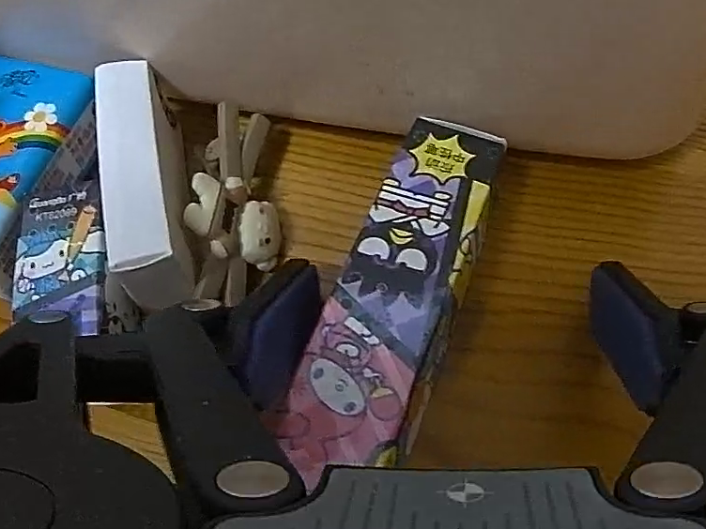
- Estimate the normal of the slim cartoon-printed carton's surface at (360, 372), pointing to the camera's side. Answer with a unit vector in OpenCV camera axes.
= [-0.07, -0.44, -0.90]
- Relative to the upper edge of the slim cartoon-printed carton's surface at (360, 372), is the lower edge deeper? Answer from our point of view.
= Nope.
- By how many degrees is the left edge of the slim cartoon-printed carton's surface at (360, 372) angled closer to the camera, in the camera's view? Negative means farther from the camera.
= -4
